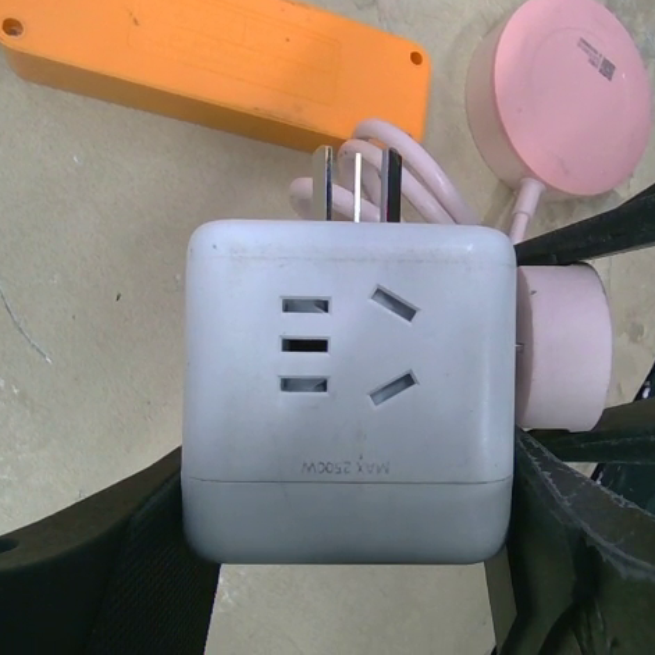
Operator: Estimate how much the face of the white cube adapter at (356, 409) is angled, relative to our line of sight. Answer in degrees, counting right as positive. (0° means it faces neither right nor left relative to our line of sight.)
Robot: -1
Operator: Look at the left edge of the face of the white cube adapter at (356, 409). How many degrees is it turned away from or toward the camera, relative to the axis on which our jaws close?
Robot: 2 degrees toward the camera
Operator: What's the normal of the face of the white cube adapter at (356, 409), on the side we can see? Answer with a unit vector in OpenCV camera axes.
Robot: x=-0.07, y=0.01, z=-1.00
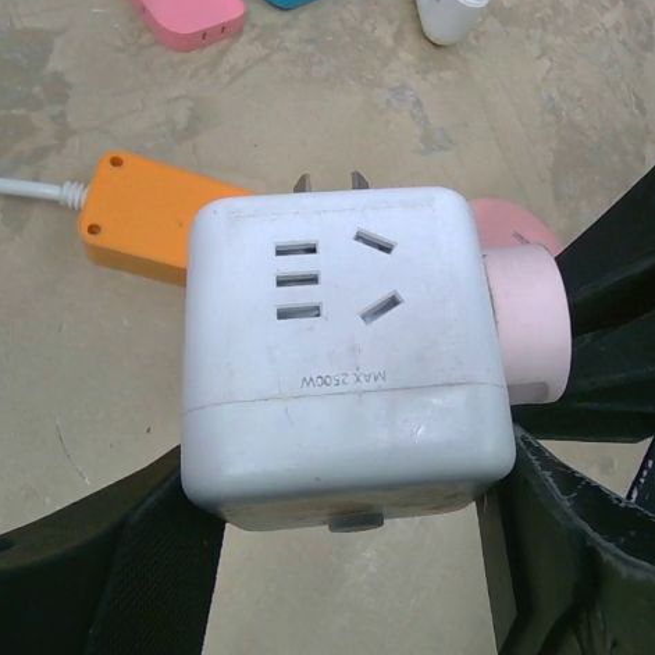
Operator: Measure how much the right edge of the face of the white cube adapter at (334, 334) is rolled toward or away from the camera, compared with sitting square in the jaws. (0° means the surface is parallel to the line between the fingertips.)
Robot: 2 degrees away from the camera
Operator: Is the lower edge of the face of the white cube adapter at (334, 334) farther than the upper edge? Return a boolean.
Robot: false
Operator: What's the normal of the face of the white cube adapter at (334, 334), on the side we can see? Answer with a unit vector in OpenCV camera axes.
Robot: x=-0.05, y=-0.37, z=-0.93
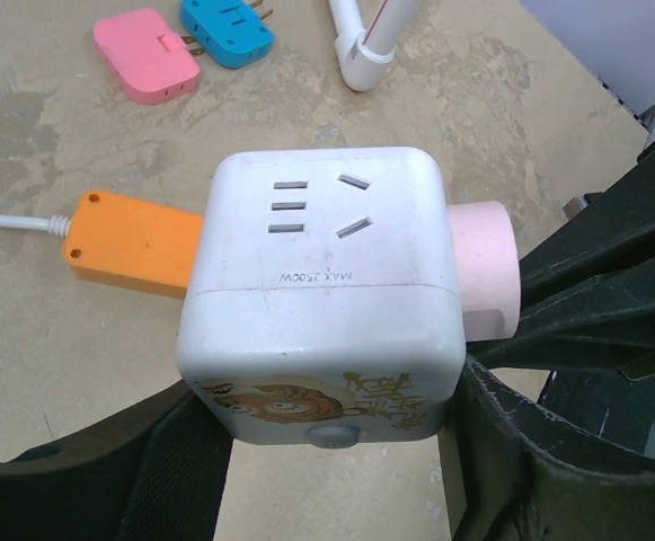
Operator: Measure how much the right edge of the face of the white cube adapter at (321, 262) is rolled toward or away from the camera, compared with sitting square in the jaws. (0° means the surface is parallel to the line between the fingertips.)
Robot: 1 degree toward the camera
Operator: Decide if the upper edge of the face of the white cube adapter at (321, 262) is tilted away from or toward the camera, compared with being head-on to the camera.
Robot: away from the camera
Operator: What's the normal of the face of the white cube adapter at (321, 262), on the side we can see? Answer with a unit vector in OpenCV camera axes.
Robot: x=-0.07, y=-0.56, z=-0.83
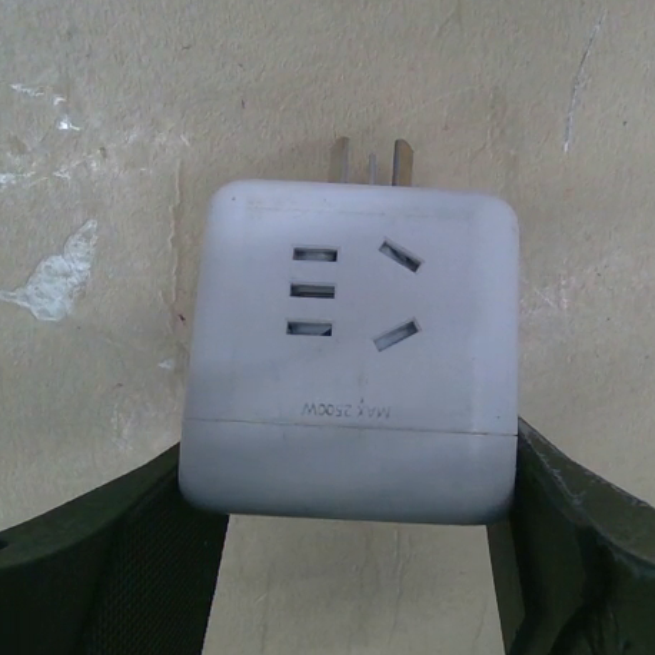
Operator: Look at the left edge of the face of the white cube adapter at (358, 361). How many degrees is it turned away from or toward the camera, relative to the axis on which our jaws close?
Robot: 2 degrees toward the camera
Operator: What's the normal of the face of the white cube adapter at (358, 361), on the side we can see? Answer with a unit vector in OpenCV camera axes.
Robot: x=-0.07, y=-0.16, z=-0.98
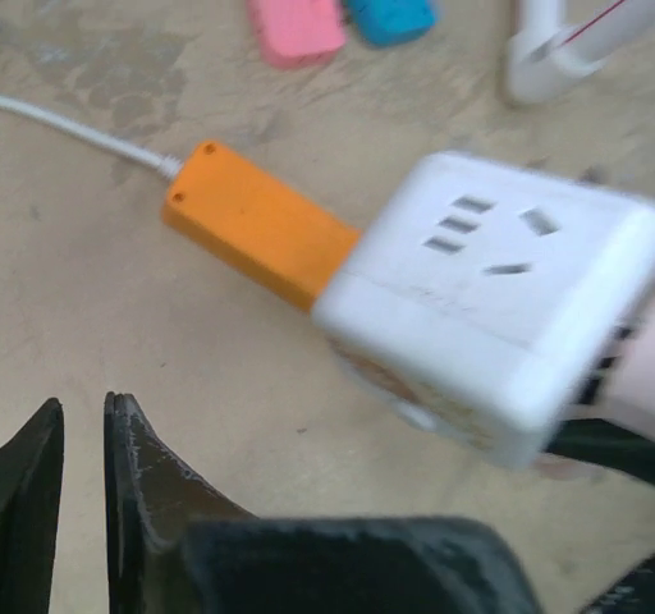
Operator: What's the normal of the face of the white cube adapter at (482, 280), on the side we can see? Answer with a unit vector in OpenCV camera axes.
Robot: x=-0.20, y=-0.43, z=-0.88
